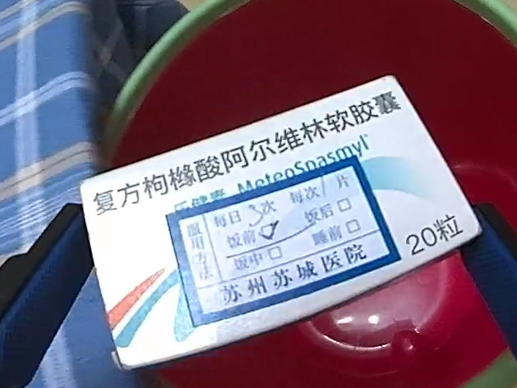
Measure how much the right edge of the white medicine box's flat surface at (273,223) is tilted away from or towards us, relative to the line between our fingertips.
towards us by 3°
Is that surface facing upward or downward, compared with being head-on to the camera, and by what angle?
upward by 17°
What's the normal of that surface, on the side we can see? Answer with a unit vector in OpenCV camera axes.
x=-0.08, y=-0.36, z=-0.93
